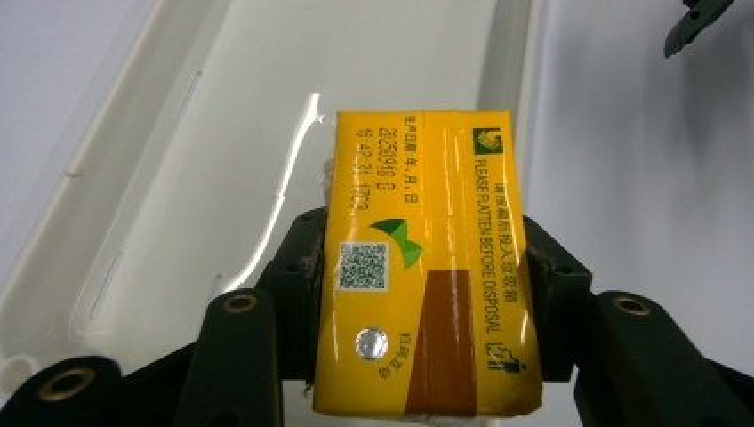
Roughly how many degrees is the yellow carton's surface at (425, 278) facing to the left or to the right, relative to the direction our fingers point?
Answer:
2° left
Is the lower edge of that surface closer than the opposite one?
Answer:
Yes
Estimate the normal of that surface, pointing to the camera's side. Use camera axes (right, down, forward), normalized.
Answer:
x=-0.02, y=-0.38, z=-0.93
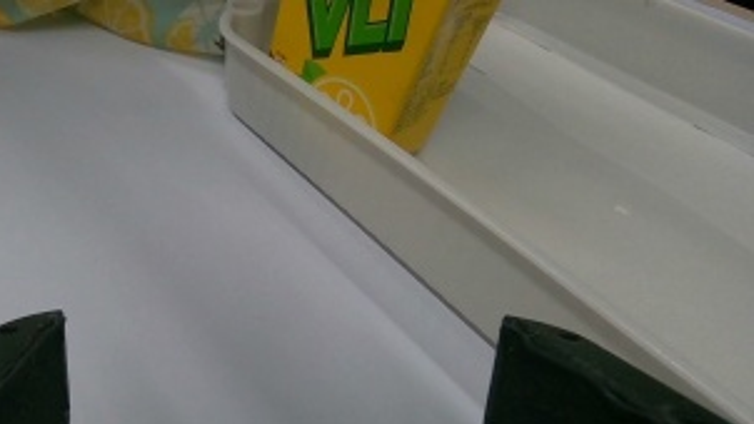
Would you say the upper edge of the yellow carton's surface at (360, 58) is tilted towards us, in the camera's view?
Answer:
Yes
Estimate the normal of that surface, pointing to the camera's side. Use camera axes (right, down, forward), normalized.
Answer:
x=-0.41, y=0.36, z=-0.84
